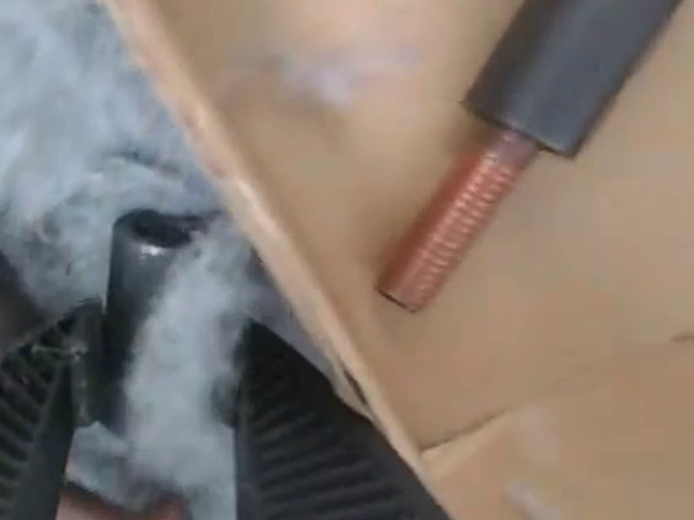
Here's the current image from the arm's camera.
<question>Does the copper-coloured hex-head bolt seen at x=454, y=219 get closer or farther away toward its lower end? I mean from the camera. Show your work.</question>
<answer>Ends: lower x=393, y=301; upper x=518, y=132
Axis, upper to lower (right, down, forward): x=-0.54, y=0.79, z=0.28
Result: Farther away</answer>
